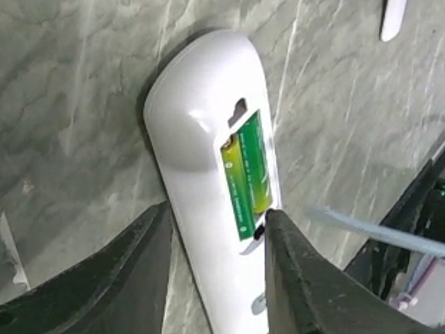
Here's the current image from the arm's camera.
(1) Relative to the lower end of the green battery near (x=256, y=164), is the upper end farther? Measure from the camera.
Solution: No
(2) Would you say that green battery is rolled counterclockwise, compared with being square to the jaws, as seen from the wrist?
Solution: Yes
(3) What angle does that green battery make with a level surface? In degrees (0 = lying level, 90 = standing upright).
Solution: 0 degrees
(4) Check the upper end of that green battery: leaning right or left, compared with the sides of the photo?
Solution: Left
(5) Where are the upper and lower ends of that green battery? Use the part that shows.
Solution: (x=247, y=113) and (x=264, y=214)
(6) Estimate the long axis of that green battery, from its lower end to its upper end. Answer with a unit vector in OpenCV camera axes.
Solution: x=-0.17, y=-0.72, z=-0.68
